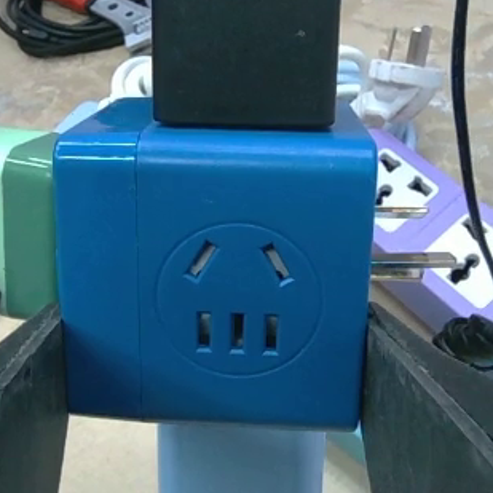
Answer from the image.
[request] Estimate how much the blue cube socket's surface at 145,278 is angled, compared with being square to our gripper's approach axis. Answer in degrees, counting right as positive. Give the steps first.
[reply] Normal (right, down, forward): x=-0.06, y=0.24, z=-0.97
Fingers: x=-0.02, y=-0.77, z=0.64
Result: -6
